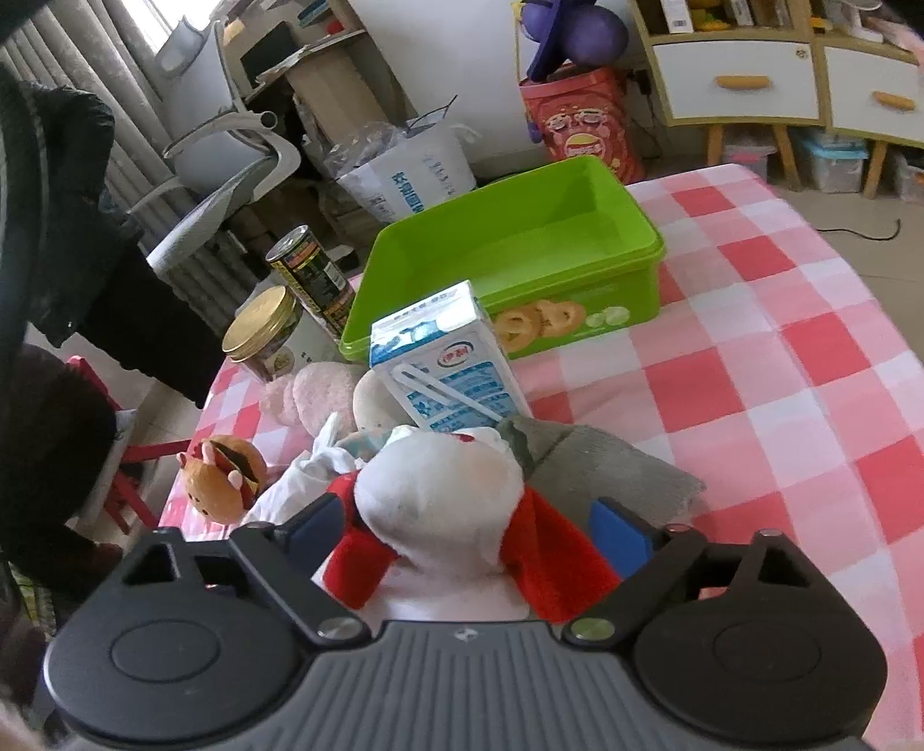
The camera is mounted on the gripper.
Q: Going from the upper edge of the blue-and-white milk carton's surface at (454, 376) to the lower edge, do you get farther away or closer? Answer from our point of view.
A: Farther away.
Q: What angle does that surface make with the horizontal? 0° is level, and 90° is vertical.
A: 89 degrees.
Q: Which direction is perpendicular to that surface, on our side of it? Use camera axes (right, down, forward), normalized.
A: x=0.14, y=0.65, z=-0.75
